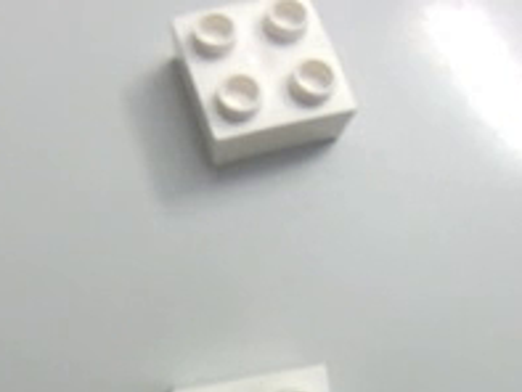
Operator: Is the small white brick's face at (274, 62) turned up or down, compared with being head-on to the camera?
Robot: Up
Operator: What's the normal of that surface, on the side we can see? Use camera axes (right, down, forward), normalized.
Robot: [0.10, -0.23, -0.97]
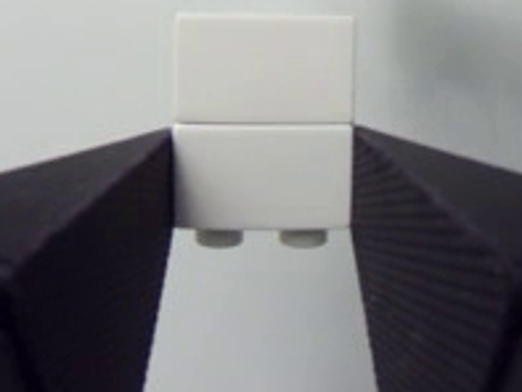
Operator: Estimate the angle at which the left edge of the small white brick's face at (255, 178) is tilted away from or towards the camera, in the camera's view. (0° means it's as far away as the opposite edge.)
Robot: 2 degrees away from the camera
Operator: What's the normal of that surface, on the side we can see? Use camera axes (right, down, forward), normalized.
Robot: [-0.03, 0.24, -0.97]
